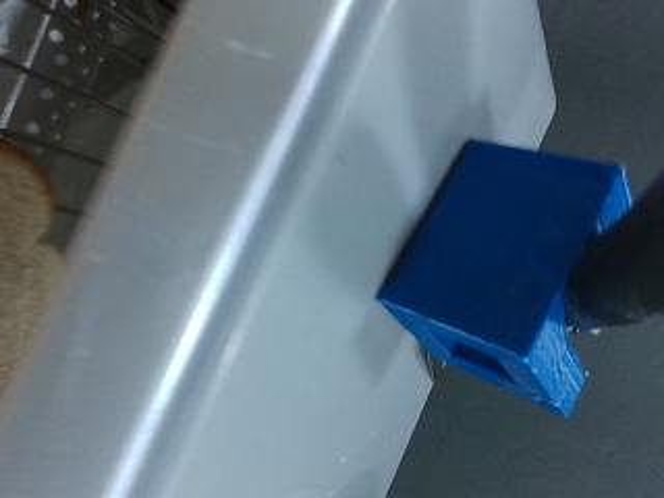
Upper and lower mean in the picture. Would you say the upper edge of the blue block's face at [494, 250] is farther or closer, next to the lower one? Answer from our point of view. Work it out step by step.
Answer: Normal (right, down, forward): (-0.43, -0.45, -0.78)
Result: Farther
